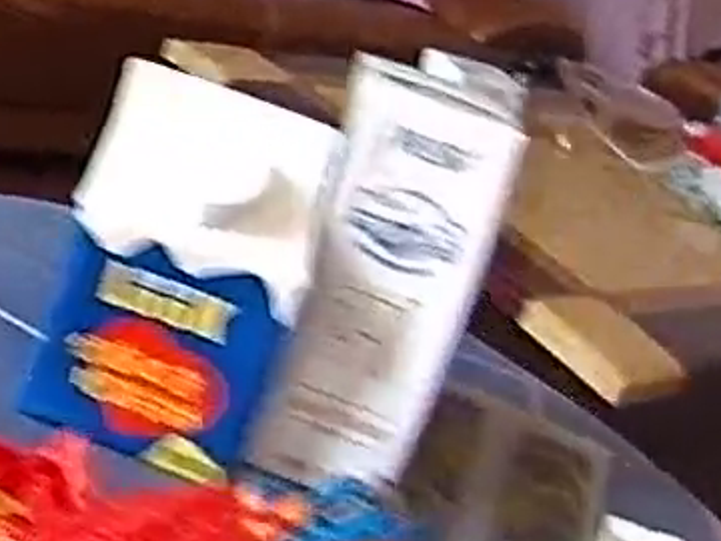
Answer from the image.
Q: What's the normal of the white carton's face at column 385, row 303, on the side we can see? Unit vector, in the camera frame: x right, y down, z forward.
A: (-0.02, 0.31, -0.95)
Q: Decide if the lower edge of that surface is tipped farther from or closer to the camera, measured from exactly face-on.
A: Farther from the camera.
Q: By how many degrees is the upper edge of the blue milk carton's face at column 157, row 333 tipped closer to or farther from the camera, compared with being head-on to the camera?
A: 23° closer to the camera.
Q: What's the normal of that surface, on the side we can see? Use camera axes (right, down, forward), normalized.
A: (0.06, 0.34, -0.94)
